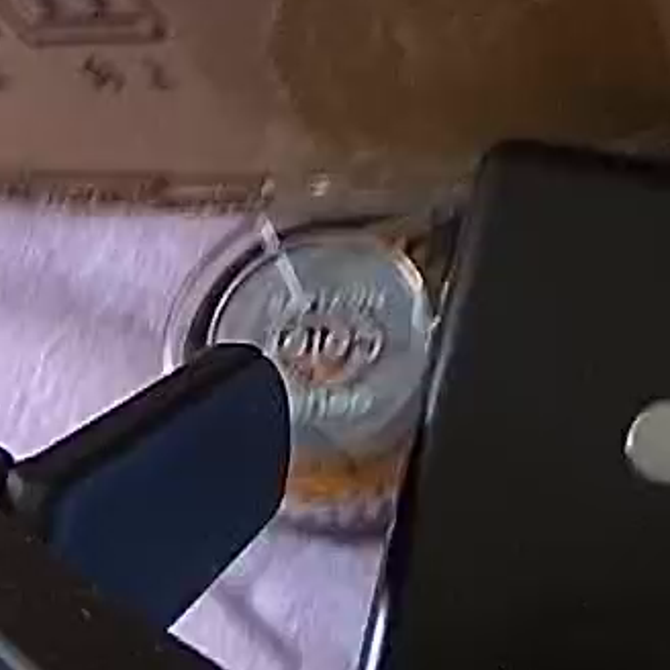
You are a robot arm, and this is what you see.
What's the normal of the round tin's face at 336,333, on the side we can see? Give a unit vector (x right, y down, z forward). (-0.34, -0.46, -0.82)
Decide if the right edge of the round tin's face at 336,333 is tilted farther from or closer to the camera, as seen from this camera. closer to the camera
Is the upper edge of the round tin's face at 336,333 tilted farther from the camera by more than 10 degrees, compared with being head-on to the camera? yes
